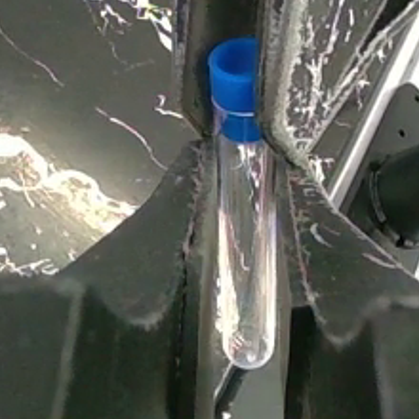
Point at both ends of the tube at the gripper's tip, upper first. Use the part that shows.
(x=234, y=39) and (x=255, y=368)
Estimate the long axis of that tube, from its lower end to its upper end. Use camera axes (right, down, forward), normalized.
[-0.08, -0.91, -0.41]
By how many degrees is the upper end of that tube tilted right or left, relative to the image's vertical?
Left by 4°
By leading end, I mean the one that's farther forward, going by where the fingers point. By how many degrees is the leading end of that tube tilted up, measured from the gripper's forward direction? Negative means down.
54
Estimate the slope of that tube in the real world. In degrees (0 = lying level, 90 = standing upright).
30°
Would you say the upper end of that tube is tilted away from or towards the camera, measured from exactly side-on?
Towards
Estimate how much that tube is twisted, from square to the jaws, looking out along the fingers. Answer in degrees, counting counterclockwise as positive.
5
